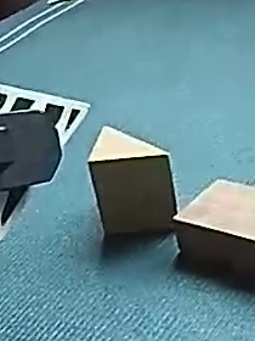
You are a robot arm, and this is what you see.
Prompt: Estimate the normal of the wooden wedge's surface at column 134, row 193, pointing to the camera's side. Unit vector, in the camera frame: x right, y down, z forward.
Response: (-0.23, 0.49, -0.84)

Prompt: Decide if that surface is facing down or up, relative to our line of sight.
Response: Down.

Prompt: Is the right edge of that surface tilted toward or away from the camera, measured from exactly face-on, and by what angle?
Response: 15° toward the camera.

